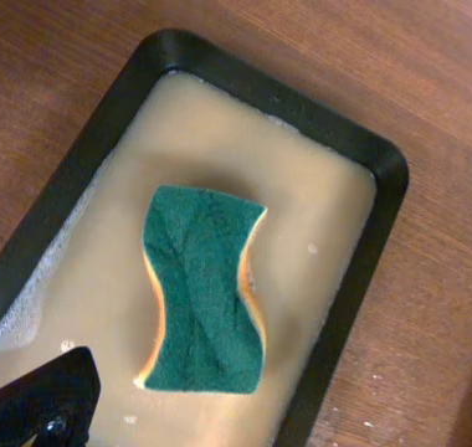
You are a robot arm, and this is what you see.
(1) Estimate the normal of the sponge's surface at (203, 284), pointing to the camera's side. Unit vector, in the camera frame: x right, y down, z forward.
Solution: x=0.09, y=-0.20, z=-0.98
